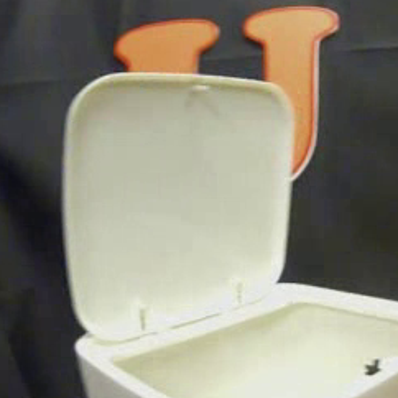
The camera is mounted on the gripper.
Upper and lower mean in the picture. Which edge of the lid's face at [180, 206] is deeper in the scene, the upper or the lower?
the lower edge
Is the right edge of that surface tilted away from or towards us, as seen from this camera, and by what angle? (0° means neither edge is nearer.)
35 degrees away from us
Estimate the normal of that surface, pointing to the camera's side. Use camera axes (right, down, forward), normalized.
x=0.59, y=0.12, z=-0.80
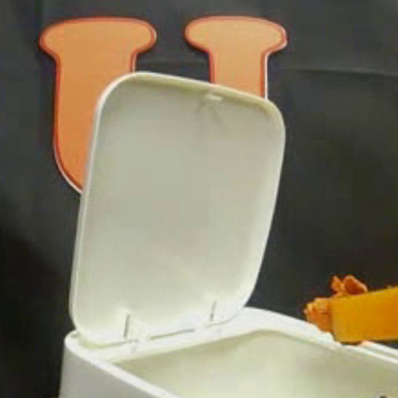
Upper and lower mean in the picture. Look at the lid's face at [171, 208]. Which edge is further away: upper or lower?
the lower edge
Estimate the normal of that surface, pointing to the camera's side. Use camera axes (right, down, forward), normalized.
x=0.75, y=0.19, z=-0.64
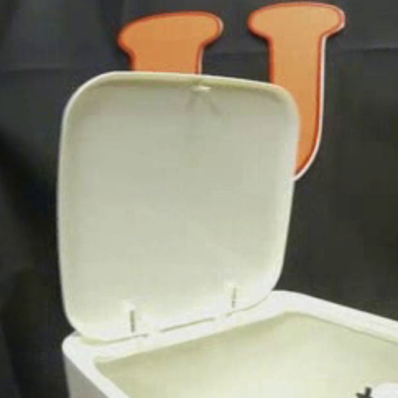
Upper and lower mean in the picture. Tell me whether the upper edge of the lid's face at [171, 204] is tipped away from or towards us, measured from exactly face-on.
towards us
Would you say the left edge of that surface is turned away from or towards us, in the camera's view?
towards us
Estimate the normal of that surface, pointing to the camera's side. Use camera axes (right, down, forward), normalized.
x=0.59, y=0.18, z=-0.79
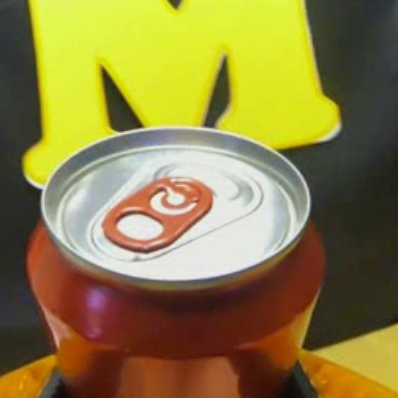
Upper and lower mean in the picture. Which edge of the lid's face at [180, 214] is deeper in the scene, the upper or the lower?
the upper edge
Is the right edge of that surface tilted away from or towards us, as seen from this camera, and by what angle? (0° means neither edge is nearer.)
0 degrees
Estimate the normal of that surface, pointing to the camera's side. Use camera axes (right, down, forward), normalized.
x=0.03, y=-0.70, z=-0.72
